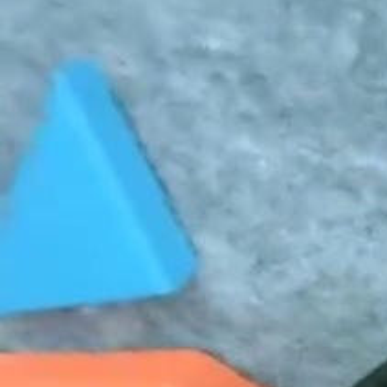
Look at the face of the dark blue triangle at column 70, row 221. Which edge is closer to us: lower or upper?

upper

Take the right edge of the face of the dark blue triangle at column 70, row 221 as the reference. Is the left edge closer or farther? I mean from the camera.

farther

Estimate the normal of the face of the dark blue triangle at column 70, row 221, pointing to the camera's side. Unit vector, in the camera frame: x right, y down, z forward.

(-0.40, 0.46, -0.79)

